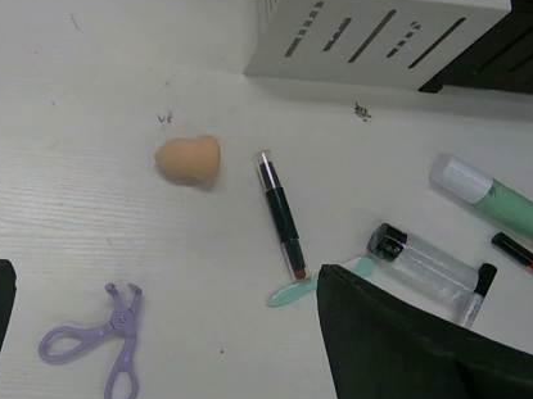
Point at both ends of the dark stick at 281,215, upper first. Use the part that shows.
261,152 and 301,280
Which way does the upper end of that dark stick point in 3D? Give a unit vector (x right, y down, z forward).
x=-0.29, y=-0.93, z=0.21
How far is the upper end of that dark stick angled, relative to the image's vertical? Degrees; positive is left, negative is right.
18
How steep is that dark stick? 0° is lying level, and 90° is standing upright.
1 deg
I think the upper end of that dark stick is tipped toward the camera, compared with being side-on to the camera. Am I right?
no
